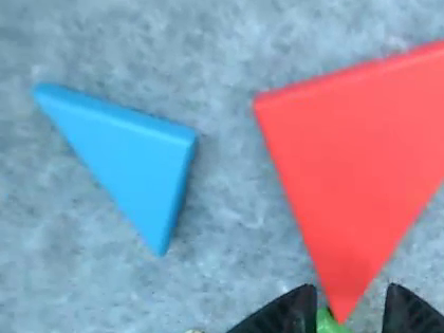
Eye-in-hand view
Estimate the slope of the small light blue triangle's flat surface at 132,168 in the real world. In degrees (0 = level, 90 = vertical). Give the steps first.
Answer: Normal (right, down, forward): x=-0.19, y=0.39, z=-0.90
Up: x=-0.18, y=0.40, z=-0.90
Result: 1 degree
